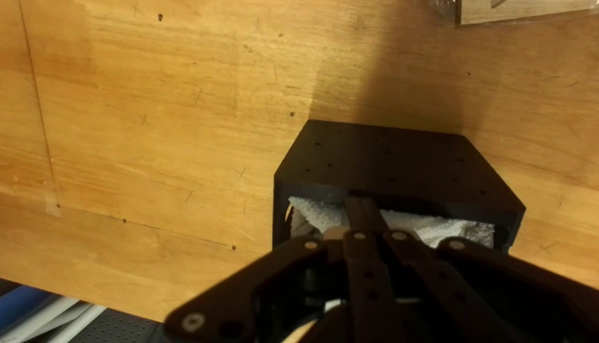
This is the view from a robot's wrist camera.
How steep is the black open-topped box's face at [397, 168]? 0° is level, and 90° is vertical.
89°.

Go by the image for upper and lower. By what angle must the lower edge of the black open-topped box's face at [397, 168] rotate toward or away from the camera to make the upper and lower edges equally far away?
Turn it 68° away from the camera.

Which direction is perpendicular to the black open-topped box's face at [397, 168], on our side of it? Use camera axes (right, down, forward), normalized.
[0.05, -0.91, -0.41]

